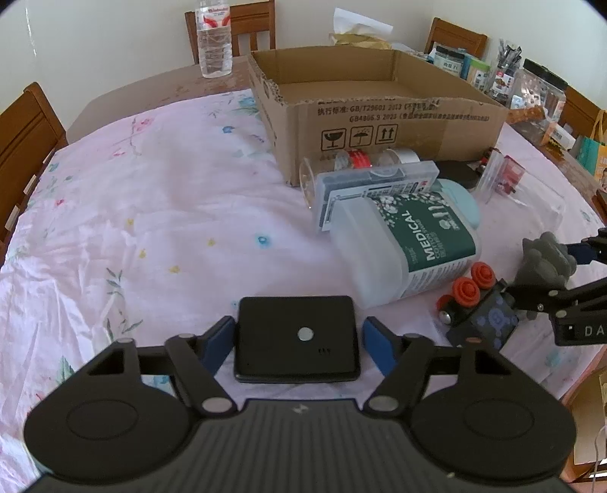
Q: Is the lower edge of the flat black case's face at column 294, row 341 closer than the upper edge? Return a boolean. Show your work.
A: Normal (right, down, forward): (0.01, -0.61, -0.79)
Result: true
